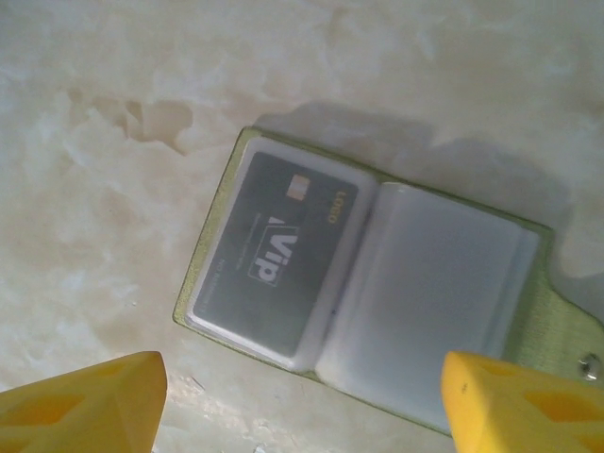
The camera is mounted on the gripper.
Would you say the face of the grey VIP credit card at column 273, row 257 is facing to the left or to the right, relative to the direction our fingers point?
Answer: Left.
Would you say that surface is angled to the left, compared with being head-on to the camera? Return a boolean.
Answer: True
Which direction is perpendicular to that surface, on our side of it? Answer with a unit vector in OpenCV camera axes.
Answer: [-0.13, -0.10, -0.99]
